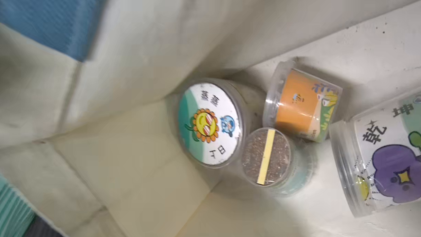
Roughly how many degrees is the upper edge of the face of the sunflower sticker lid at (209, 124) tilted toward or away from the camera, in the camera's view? toward by 5 degrees
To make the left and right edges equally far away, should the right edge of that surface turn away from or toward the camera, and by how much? turn it away from the camera by 34 degrees
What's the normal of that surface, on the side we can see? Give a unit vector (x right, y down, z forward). (-0.55, 0.06, -0.84)
